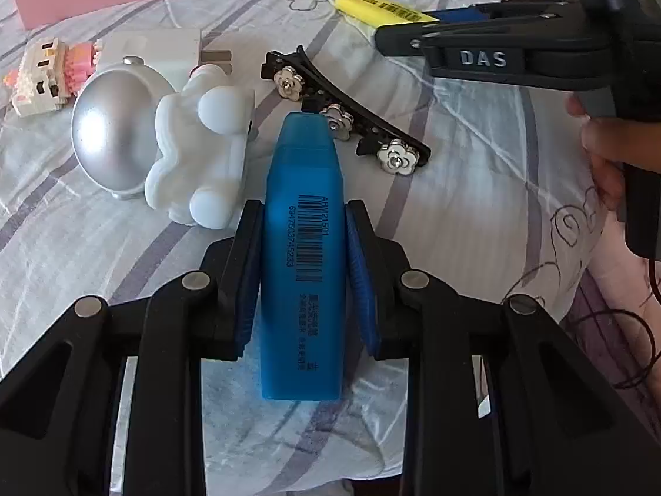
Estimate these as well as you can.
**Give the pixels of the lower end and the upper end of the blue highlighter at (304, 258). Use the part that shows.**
(299, 400) and (308, 113)

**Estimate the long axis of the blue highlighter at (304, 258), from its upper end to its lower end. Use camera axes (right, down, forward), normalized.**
x=0.00, y=0.96, z=-0.27

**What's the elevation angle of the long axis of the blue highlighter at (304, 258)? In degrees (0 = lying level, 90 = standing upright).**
11 deg

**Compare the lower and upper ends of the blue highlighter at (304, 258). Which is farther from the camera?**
Upper

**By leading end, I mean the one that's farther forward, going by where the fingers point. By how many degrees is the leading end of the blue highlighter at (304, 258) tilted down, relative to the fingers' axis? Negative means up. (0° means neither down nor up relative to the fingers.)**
-39

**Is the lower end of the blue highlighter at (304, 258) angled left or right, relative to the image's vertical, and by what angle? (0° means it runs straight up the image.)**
Left by 2 deg

